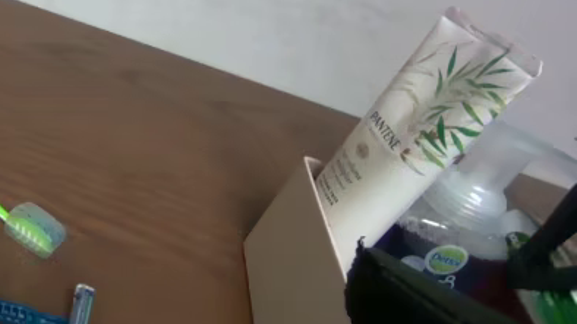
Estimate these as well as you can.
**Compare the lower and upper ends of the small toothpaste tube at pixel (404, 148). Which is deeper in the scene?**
Lower

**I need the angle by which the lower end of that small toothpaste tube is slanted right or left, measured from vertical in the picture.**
39° left

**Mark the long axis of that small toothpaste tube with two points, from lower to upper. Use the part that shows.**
(321, 253) and (500, 28)

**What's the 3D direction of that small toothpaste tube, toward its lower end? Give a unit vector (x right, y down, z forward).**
(-0.52, 0.79, 0.34)

